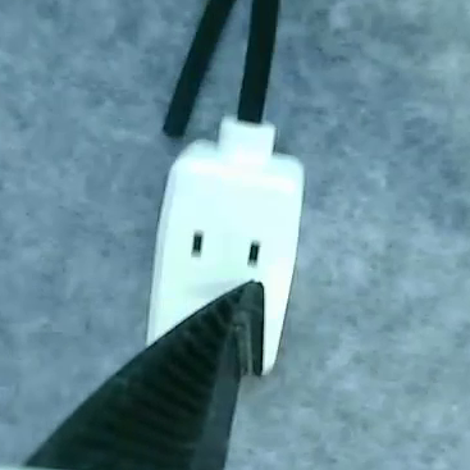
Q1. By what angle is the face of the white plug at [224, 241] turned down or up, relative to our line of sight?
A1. Down by 19°.

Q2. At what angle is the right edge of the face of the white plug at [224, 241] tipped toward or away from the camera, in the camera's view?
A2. Toward by 8°.

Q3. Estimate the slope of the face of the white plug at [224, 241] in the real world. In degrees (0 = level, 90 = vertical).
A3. 3°.

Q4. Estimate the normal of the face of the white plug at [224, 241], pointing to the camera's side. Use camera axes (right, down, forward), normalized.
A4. [-0.11, 0.32, -0.94]

